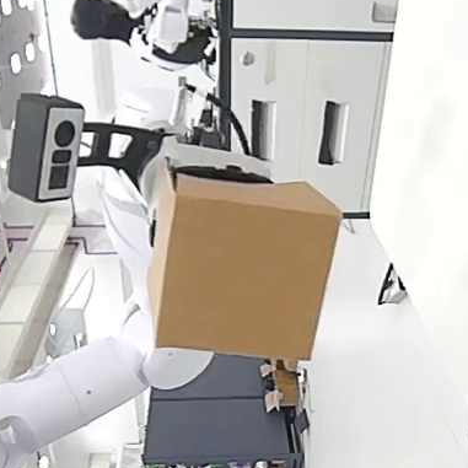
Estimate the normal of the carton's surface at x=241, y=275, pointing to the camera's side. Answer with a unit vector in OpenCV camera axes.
x=0.14, y=0.35, z=-0.93

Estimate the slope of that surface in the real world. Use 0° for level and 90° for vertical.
84 degrees

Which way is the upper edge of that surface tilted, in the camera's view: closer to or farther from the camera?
Closer

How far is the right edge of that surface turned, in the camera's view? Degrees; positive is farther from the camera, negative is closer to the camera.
9

